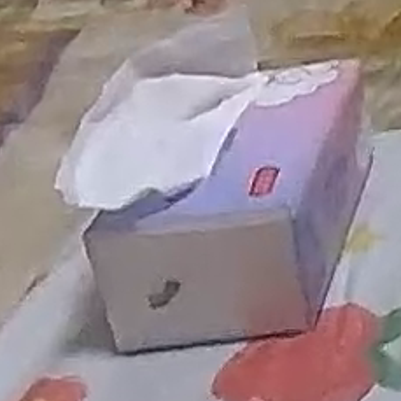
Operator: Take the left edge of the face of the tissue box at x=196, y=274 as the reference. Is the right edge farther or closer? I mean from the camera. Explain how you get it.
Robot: Normal (right, down, forward): (-0.28, 0.41, -0.87)
Result: Closer.
